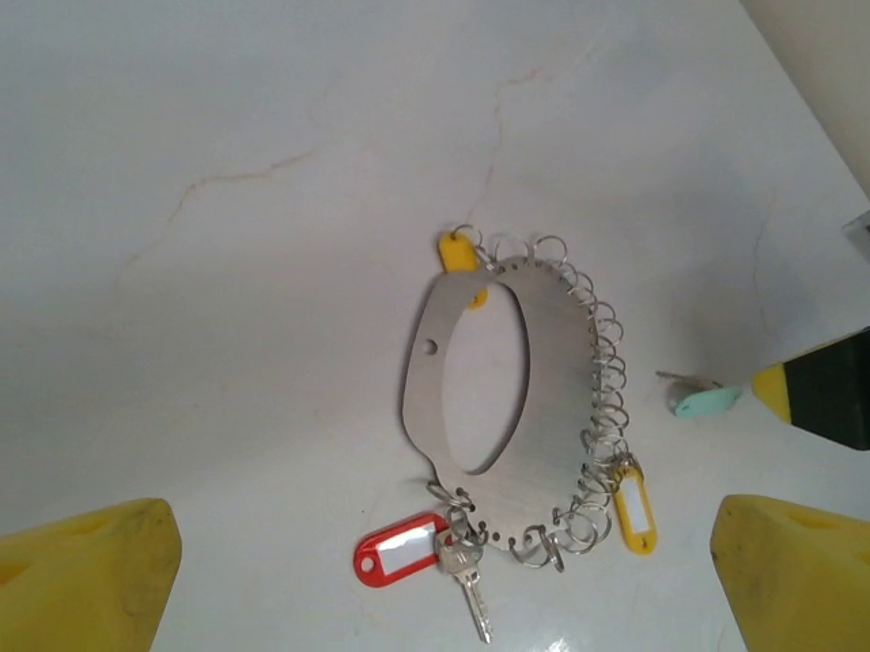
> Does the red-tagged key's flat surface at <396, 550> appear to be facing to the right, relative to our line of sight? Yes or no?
yes
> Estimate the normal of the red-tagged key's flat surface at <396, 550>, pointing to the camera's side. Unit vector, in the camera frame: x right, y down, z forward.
x=0.43, y=-0.32, z=-0.84
